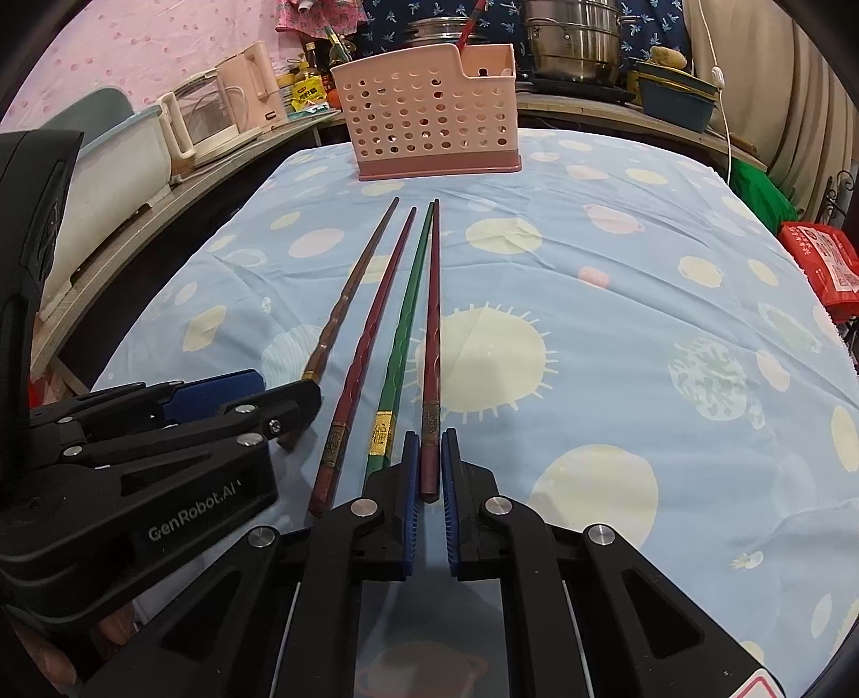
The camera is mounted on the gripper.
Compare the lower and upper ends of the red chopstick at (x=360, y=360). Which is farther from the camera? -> upper
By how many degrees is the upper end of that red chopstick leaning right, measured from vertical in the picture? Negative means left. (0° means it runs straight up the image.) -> 17
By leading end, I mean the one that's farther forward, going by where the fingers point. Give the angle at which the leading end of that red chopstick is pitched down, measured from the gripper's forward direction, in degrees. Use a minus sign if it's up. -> -36
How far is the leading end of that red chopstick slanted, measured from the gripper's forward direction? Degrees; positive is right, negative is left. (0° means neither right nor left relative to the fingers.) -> 8
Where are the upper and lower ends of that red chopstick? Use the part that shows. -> (x=414, y=207) and (x=317, y=516)
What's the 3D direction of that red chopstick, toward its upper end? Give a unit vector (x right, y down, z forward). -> (0.12, -0.75, 0.65)
